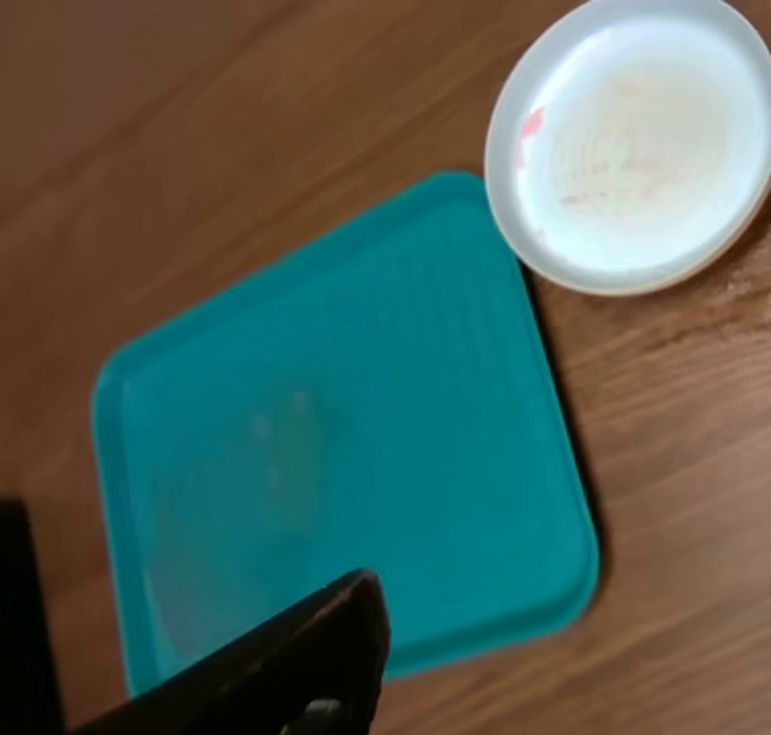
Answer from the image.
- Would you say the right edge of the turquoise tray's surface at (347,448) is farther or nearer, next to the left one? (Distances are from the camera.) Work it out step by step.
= Normal (right, down, forward): (-0.66, -0.09, -0.74)
Result: Nearer
